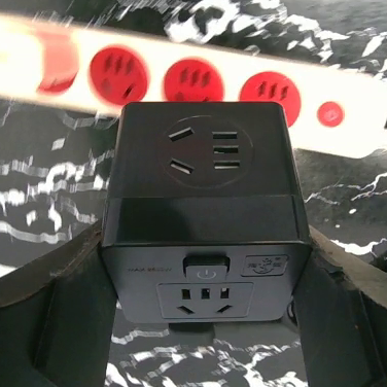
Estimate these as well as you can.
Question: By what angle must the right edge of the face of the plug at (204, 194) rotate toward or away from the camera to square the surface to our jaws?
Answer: Turn it 1 deg toward the camera.

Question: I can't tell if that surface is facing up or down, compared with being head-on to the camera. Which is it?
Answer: Up.

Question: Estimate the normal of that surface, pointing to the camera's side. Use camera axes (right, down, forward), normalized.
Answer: [-0.02, -0.58, -0.81]

